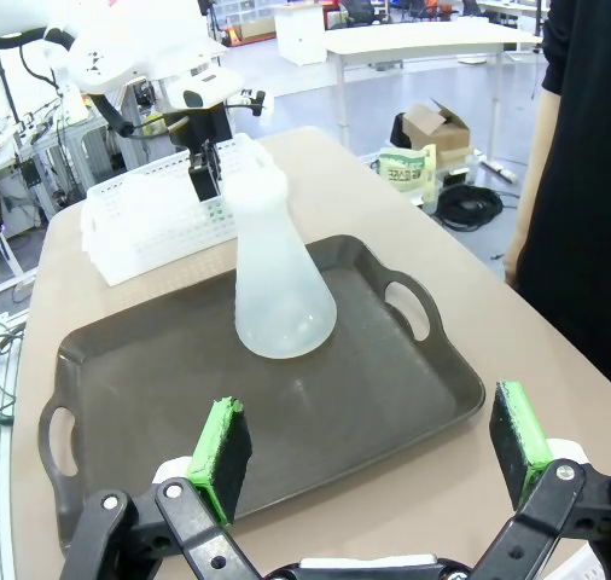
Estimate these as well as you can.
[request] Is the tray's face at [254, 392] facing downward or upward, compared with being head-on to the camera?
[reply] upward
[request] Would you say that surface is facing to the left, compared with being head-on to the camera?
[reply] yes
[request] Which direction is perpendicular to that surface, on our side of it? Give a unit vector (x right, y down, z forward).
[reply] [-0.15, -0.74, -0.66]
